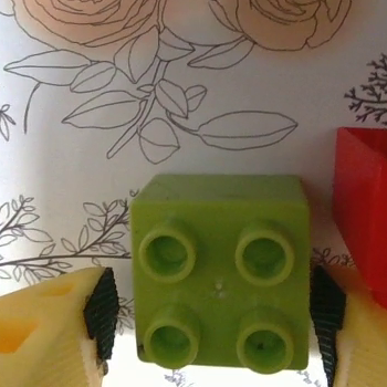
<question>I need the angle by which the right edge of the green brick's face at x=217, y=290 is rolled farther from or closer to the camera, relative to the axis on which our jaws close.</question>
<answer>closer to the camera by 8°</answer>
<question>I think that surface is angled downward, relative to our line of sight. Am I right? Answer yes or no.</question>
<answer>yes</answer>
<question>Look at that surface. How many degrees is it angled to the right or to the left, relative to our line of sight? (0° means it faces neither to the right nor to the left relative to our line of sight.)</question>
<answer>to the left by 7°</answer>
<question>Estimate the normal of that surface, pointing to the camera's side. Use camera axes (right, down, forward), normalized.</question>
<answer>[-0.17, 0.25, -0.96]</answer>
